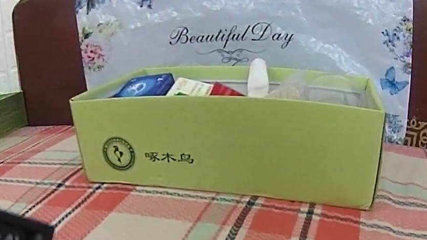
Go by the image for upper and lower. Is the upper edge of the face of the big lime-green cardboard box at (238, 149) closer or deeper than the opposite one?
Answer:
closer
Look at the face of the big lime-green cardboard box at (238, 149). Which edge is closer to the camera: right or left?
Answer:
right
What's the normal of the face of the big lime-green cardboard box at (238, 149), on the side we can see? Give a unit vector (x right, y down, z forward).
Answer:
[-0.29, 0.30, -0.91]
